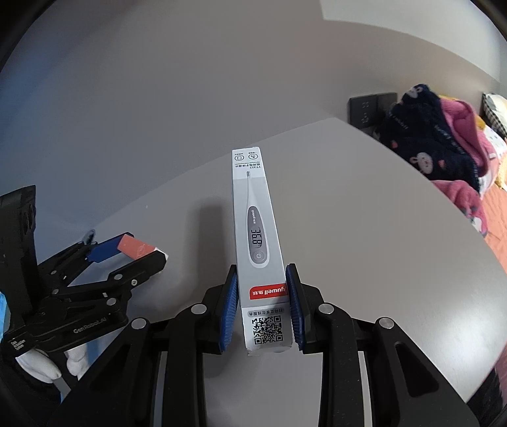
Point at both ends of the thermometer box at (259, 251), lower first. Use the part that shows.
(272, 352) and (247, 148)

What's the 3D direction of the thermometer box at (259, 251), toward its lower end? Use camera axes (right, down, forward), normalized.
(0.09, 0.81, -0.58)

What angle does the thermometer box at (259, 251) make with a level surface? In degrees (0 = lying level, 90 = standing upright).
6°

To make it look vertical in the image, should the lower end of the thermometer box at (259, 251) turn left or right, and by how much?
turn it 7° left

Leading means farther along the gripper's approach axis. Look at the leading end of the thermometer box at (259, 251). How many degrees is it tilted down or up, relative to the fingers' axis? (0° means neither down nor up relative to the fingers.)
42° up

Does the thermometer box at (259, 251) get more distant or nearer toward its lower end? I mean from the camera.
nearer

